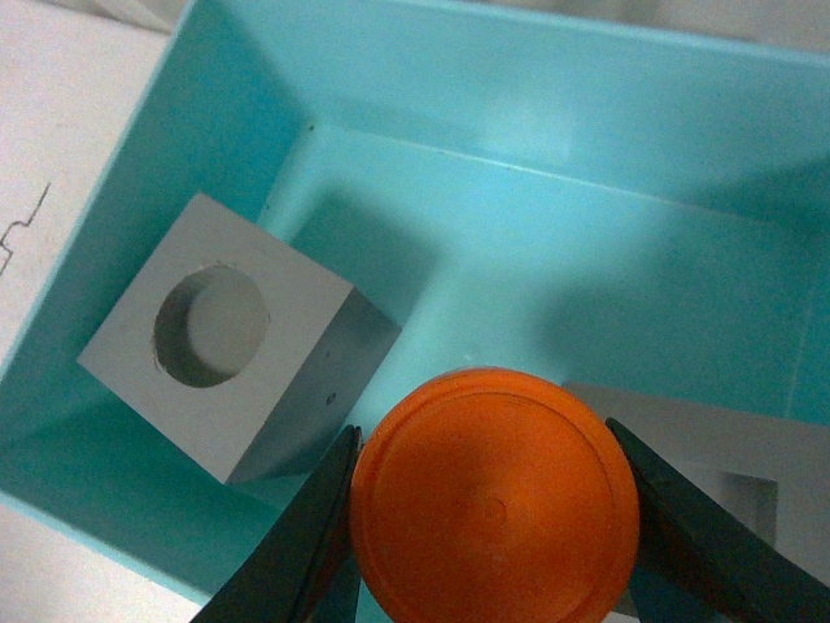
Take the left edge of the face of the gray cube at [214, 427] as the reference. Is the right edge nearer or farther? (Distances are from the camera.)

Nearer.

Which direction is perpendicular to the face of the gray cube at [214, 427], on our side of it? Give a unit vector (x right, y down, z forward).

(-0.20, -0.27, -0.94)

